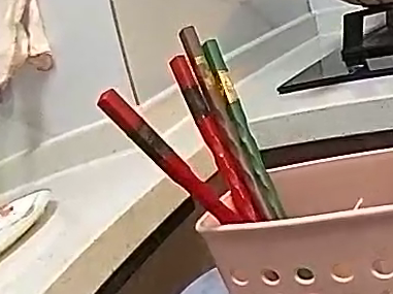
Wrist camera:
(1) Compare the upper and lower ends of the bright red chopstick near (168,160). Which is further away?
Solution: the lower end
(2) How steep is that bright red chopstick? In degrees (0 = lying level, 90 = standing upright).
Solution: 67°
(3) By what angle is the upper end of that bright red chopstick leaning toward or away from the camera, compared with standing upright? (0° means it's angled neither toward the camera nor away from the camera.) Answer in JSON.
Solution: {"direction": "toward", "degrees": 7}
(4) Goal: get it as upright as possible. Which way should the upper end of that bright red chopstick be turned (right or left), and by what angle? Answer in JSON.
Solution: {"turn": "right", "degrees": 23}
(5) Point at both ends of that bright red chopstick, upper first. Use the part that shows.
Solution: (102,93) and (236,227)
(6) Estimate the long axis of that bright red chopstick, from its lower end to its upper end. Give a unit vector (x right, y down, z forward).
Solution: [-0.67, -0.67, -0.32]
